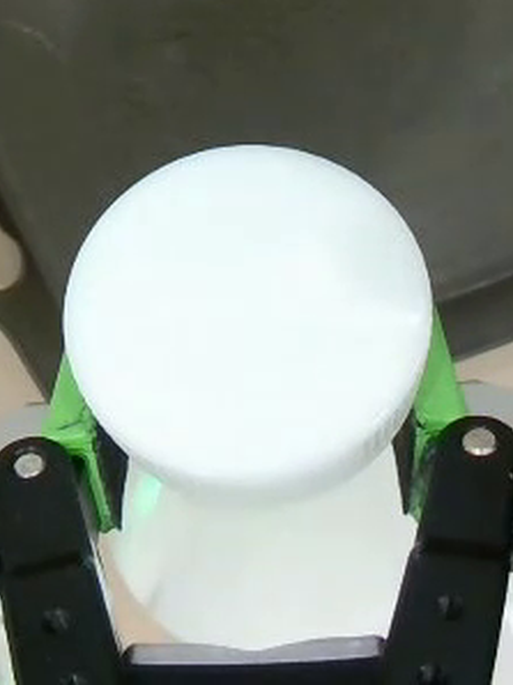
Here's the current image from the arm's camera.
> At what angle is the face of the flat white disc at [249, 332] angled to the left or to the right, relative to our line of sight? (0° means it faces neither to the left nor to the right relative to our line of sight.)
to the left by 4°
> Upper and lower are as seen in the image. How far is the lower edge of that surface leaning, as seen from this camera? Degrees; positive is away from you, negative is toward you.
-16
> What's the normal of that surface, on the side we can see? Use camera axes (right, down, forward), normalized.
[-0.05, -0.27, -0.96]
